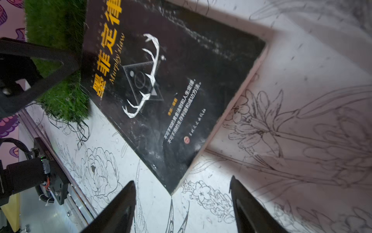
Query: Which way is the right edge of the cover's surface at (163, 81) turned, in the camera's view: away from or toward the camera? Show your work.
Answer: Normal (right, down, forward): (-0.49, 0.12, -0.86)
Result: Toward
